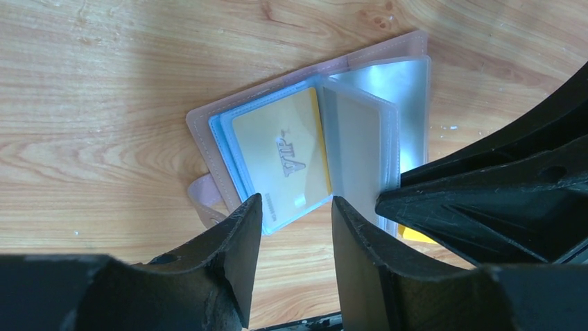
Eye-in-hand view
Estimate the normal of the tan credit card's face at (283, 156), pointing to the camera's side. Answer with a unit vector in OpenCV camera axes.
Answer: (0.37, 0.41, -0.83)
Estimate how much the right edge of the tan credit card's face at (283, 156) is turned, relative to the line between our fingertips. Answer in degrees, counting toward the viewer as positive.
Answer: -22
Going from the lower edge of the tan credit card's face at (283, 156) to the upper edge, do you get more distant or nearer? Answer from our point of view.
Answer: Nearer
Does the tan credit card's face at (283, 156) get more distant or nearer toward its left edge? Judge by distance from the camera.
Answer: Nearer
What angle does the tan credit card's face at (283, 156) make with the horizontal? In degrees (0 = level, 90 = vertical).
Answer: 2°
